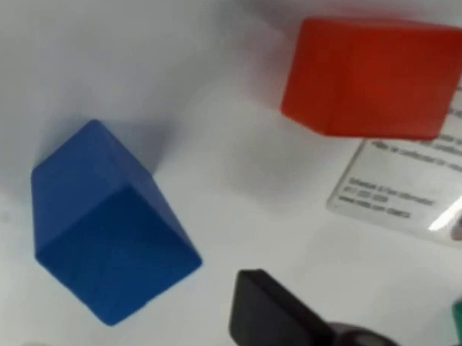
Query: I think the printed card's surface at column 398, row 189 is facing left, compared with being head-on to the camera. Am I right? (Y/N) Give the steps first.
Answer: Normal (right, down, forward): (0.28, 0.38, -0.88)
Result: N
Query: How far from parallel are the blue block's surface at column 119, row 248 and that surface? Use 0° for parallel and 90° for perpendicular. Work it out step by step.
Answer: Normal (right, down, forward): (0.28, 0.31, -0.91)
Other normal: (0.28, 0.38, -0.88)
Result: 4 deg.
